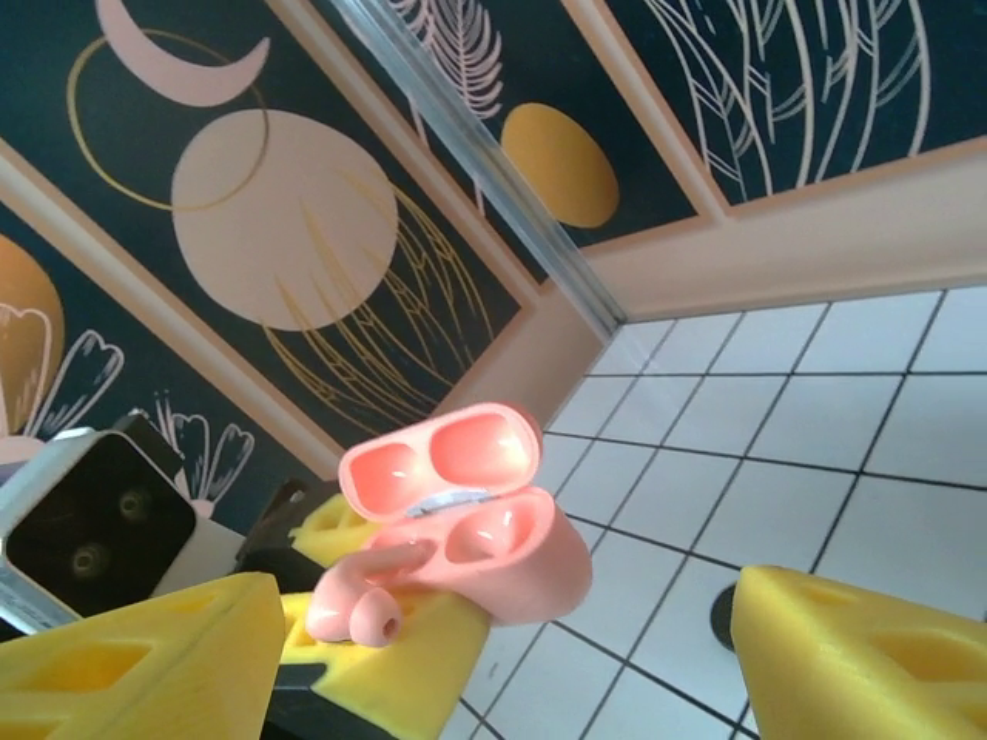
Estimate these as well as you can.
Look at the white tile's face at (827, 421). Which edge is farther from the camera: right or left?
Left.
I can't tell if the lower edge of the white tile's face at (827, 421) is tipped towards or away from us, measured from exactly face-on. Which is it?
Towards.
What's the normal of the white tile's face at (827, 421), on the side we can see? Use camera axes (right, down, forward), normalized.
(-0.63, -0.69, -0.36)
